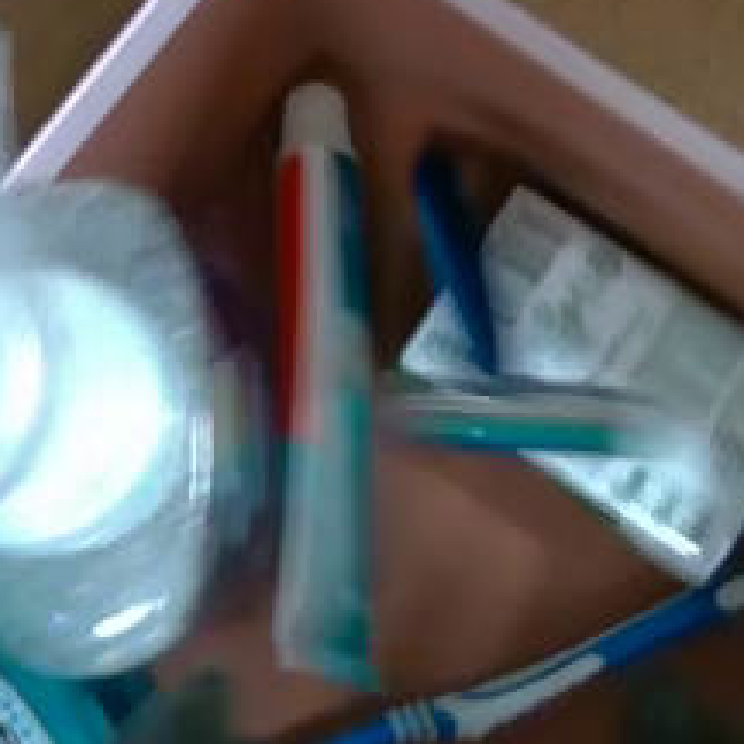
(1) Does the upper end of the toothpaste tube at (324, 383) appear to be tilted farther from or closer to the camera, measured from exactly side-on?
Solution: farther
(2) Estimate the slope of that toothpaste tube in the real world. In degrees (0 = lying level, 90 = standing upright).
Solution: 11 degrees
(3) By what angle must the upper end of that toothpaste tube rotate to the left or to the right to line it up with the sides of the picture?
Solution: turn it right by 1 degree
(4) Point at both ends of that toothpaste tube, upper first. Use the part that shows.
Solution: (317, 84) and (332, 689)
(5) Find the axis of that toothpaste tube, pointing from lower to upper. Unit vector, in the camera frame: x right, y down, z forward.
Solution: x=-0.04, y=-0.95, z=0.32
